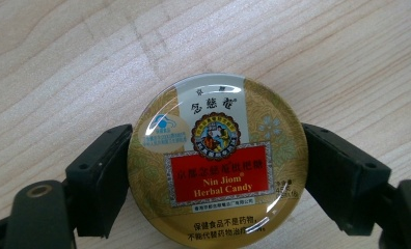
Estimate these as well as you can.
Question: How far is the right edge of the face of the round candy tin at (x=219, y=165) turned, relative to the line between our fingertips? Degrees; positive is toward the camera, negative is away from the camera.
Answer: -2

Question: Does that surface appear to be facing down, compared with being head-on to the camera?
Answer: Yes.

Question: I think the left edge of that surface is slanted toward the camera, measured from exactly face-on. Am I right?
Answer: Yes.

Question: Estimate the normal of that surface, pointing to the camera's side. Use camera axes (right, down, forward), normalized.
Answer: x=0.09, y=0.11, z=-0.99

